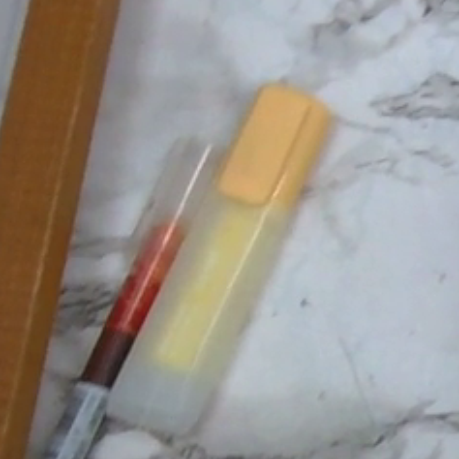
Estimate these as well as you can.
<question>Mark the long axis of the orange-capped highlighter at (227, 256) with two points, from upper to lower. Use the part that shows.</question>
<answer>(303, 91) and (149, 428)</answer>
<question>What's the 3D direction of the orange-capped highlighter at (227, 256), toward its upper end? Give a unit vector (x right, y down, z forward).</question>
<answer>(0.39, -0.89, 0.22)</answer>
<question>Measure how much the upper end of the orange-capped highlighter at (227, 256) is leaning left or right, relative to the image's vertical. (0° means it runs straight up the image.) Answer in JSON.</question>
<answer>{"direction": "right", "degrees": 25}</answer>
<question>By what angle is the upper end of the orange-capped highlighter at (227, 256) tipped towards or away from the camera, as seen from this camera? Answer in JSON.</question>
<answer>{"direction": "away", "degrees": 12}</answer>
